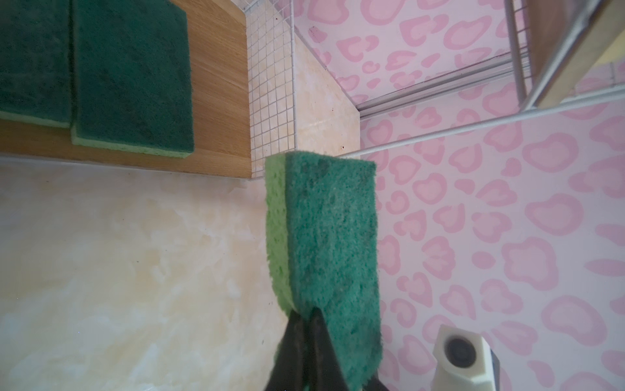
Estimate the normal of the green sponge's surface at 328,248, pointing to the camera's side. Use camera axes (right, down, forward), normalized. (0.70, 0.00, -0.71)
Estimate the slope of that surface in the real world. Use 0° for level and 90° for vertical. 12 degrees
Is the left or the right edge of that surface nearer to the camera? The left edge
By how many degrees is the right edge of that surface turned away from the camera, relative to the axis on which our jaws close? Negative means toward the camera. 42
